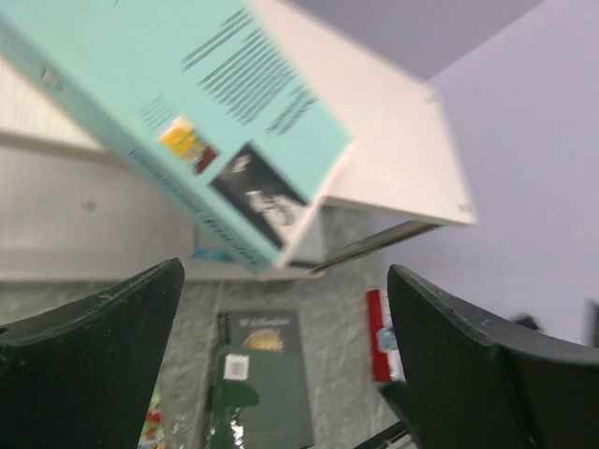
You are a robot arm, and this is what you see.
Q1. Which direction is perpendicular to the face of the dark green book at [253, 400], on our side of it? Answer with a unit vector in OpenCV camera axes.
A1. (0.65, -0.32, -0.69)

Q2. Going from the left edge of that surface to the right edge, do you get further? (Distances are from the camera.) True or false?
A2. True

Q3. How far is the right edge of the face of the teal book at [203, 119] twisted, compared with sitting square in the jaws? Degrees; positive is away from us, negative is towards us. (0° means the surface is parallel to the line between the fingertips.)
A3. 39

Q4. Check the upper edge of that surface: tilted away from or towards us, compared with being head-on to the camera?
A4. Away

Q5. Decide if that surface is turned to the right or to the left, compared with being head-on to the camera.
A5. Right

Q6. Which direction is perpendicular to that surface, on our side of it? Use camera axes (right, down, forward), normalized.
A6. (0.62, -0.27, -0.73)

